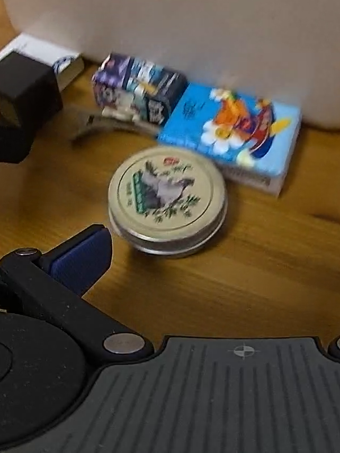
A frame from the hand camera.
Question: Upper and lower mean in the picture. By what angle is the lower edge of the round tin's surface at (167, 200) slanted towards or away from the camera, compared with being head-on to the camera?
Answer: towards by 34 degrees

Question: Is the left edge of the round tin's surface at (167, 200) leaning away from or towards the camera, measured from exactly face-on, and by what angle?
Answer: away by 4 degrees

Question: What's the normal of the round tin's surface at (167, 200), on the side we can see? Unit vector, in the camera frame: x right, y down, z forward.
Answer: (-0.06, -0.50, -0.86)

